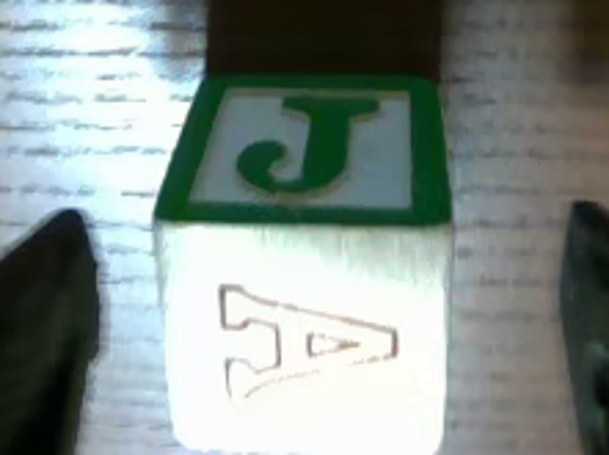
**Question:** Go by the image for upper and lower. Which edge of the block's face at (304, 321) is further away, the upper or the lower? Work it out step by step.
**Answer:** Normal (right, down, forward): [-0.07, 0.54, -0.84]
Result: the lower edge

